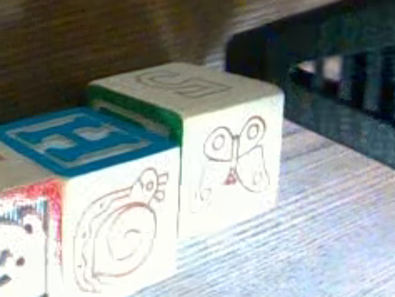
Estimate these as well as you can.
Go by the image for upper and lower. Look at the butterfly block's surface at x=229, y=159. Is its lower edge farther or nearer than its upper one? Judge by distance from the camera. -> farther
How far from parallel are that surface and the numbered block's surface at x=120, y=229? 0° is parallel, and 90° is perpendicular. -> 1°
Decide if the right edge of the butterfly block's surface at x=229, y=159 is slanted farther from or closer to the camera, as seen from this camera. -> farther
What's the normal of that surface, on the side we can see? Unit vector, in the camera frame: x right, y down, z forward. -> x=0.75, y=0.26, z=-0.61
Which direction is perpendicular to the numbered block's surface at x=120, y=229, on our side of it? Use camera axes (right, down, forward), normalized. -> x=0.76, y=0.26, z=-0.59
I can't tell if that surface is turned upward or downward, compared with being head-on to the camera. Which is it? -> down
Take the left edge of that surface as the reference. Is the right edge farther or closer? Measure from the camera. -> farther
